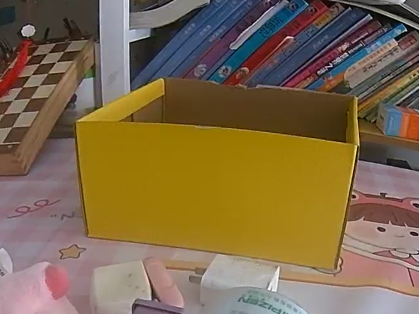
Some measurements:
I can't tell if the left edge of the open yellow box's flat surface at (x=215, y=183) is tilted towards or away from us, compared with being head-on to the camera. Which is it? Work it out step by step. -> Normal (right, down, forward): [-0.26, 0.33, -0.91]
Result: Away from us
